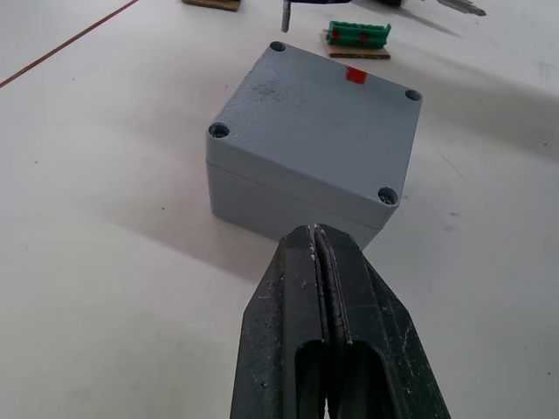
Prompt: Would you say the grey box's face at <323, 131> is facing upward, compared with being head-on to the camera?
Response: Yep

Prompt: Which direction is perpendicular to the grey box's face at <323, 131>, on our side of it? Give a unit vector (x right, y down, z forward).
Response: (0.15, -0.52, -0.84)

